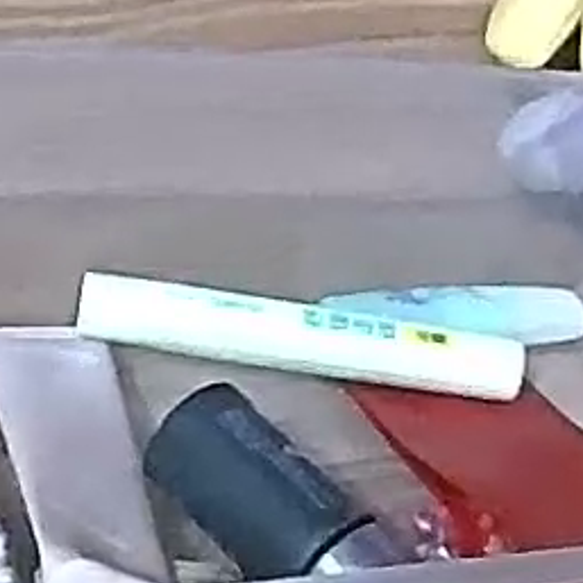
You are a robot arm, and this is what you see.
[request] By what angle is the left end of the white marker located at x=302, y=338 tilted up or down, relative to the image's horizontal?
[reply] 9 degrees up
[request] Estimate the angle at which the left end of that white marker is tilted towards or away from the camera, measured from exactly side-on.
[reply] 6 degrees towards
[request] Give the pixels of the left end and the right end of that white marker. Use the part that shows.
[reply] x=79, y=303 and x=525, y=375
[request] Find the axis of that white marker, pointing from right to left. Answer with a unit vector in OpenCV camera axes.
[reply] x=-0.98, y=-0.16, z=-0.08
